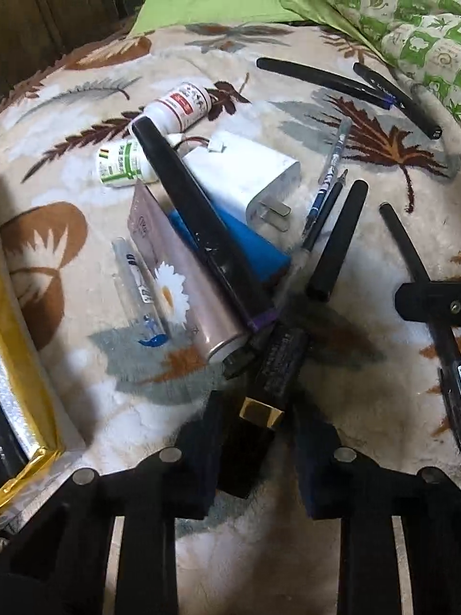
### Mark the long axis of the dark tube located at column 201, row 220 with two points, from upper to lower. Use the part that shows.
column 138, row 117 and column 266, row 326

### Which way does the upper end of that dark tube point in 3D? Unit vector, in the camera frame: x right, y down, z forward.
[-0.49, -0.84, 0.25]

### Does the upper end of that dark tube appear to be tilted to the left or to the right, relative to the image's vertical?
To the left.

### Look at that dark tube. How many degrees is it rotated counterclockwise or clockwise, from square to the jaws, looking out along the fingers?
Counterclockwise by 34 deg.

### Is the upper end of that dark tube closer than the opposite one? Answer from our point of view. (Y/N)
N

